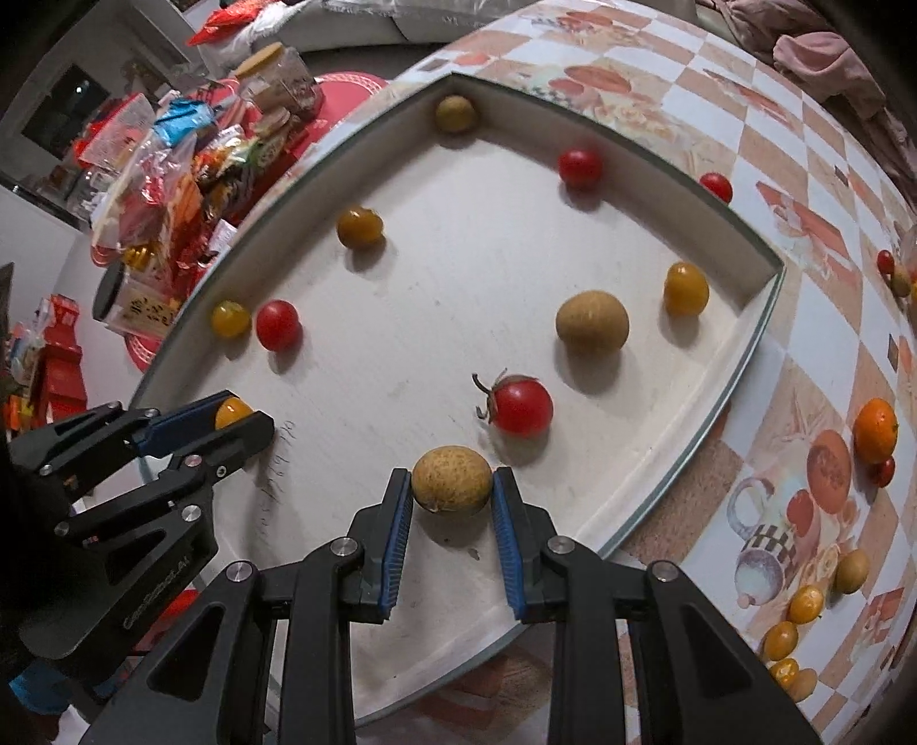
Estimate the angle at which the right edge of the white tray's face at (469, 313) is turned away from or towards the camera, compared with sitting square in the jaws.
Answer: towards the camera by 11°
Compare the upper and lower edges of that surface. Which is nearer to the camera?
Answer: the lower edge
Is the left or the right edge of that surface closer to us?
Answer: the right edge
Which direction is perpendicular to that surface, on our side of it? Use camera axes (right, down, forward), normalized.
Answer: [-0.16, -0.24, -0.96]
